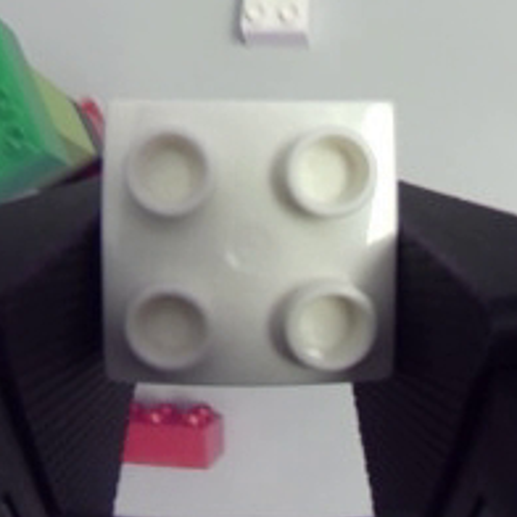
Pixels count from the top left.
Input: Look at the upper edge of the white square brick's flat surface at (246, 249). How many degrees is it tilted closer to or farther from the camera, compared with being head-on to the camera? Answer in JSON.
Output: {"direction": "closer", "degrees": 11}
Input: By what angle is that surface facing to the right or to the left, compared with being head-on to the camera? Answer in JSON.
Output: {"direction": "right", "degrees": 1}
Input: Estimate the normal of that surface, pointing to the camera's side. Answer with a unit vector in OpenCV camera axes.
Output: [0.03, 0.21, -0.98]
